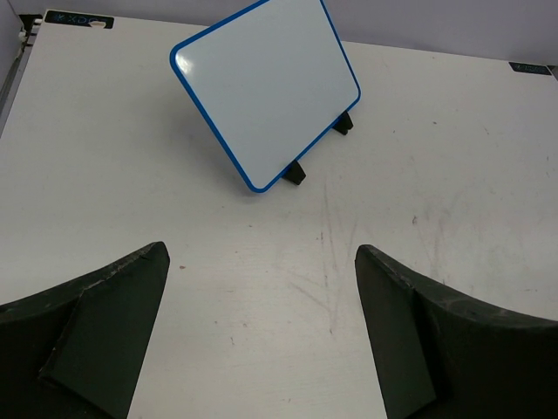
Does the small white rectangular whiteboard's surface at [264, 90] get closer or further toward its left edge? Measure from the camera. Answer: closer
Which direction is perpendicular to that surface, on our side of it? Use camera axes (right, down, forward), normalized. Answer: (0.63, 0.02, -0.77)
